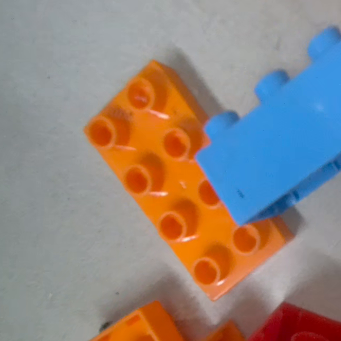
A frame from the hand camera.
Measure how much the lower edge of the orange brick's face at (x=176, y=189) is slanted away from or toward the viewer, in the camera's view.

2 degrees away

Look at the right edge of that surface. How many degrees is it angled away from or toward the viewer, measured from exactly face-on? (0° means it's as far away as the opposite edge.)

31 degrees toward

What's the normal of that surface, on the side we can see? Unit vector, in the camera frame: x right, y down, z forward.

[-0.53, -0.01, -0.85]

